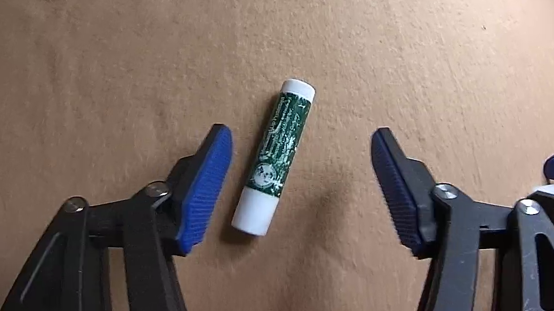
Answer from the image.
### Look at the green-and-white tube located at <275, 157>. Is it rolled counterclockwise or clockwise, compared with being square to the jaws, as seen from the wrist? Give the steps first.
Ends: upper <300, 80>; lower <249, 233>
Axis, lower to upper (right, down, forward): [0.31, -0.94, 0.13]
Fingers: [0.06, -0.57, 0.82]
Result: CW.

